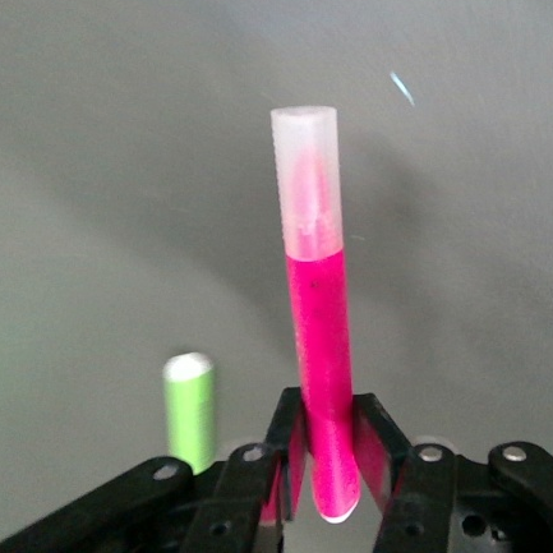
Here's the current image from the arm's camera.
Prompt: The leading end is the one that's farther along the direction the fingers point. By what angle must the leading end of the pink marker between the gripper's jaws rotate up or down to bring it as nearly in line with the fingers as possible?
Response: Turn it up by 72°

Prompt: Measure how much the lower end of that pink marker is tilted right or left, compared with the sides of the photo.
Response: Right by 5°

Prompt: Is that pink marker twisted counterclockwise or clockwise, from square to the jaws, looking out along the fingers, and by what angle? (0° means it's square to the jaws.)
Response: Counterclockwise by 1°

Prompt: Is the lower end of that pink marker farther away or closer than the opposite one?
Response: Farther away

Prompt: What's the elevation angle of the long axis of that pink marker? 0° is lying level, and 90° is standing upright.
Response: 2°

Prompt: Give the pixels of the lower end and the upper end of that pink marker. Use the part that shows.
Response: (339, 522) and (301, 107)

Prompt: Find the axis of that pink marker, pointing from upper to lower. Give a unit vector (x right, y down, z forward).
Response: x=0.12, y=0.90, z=0.42

